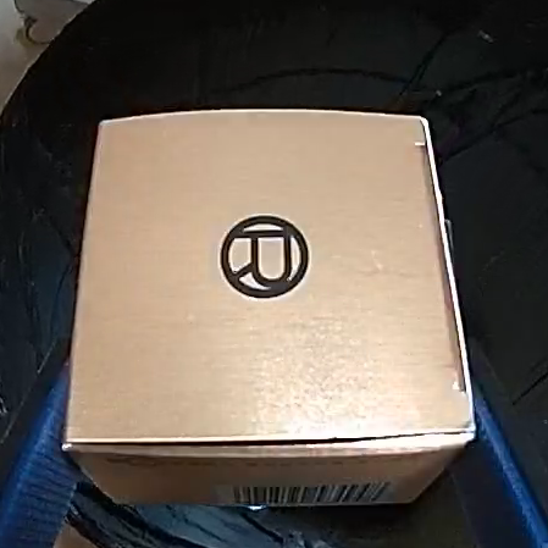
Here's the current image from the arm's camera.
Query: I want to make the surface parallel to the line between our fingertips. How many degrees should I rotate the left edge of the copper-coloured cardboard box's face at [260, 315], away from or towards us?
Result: turn it towards us by 1 degree
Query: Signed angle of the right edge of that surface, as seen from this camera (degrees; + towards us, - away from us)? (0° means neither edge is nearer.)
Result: 0
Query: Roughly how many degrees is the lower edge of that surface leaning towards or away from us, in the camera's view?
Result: towards by 25 degrees
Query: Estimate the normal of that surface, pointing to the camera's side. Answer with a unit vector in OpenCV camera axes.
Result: (0.02, -0.47, -0.88)
